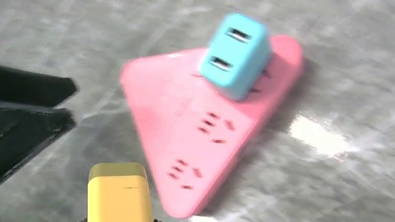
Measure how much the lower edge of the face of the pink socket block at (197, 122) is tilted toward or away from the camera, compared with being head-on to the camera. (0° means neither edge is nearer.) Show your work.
Normal (right, down, forward): (-0.28, -0.15, -0.95)
Result: Toward by 7 degrees

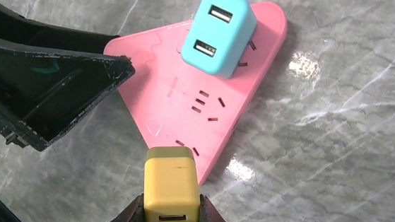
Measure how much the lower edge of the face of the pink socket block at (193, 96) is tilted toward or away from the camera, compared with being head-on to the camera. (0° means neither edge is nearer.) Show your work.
Normal (right, down, forward): (-0.27, 0.08, -0.96)
Result: Away by 2 degrees

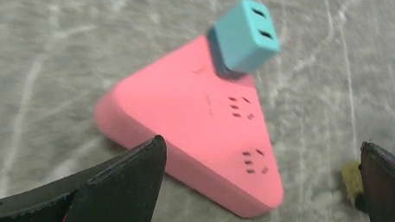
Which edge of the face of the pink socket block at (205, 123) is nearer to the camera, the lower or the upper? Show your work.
Normal (right, down, forward): (0.57, -0.39, -0.72)
Result: Lower

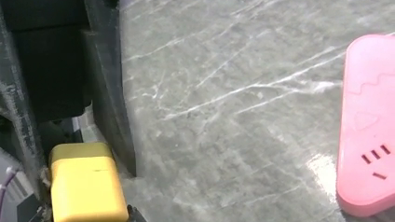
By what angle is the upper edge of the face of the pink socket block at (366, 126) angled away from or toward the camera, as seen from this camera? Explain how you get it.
Normal (right, down, forward): (-0.34, -0.46, -0.82)
Result: Away by 25 degrees

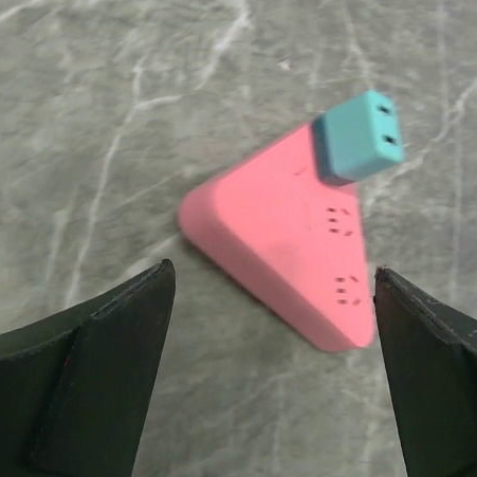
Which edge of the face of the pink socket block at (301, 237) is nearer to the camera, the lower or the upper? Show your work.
Normal (right, down, forward): (0.63, -0.19, -0.75)
Result: Lower

